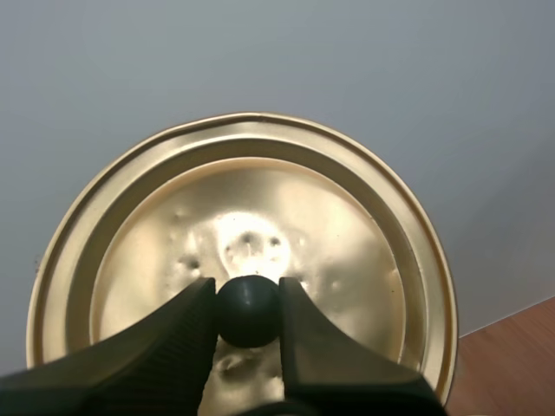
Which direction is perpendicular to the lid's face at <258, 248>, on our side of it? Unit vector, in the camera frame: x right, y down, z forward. [0.02, -0.17, -0.99]
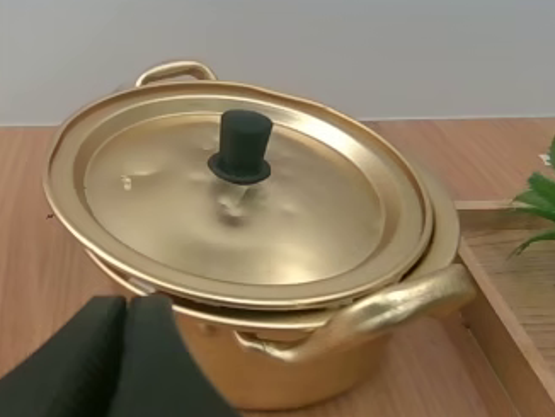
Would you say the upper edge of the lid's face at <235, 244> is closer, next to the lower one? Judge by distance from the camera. No.
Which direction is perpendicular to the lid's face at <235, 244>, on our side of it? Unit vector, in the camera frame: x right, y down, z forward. [0.13, -0.81, -0.56]
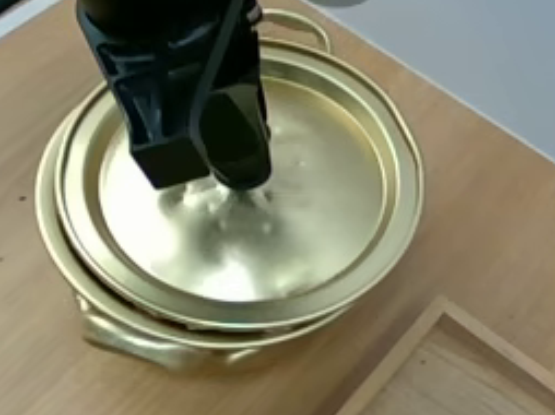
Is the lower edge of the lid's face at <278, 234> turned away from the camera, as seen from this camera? No.
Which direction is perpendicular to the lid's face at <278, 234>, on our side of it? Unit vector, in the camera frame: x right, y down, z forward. [0.11, -0.57, -0.82]
